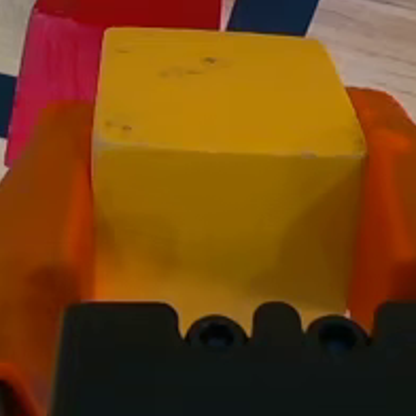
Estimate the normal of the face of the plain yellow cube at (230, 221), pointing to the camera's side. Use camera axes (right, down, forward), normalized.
x=0.03, y=0.59, z=-0.81
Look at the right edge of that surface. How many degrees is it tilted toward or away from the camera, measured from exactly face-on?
4° away
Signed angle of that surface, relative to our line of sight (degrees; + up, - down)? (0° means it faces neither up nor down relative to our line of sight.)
-37
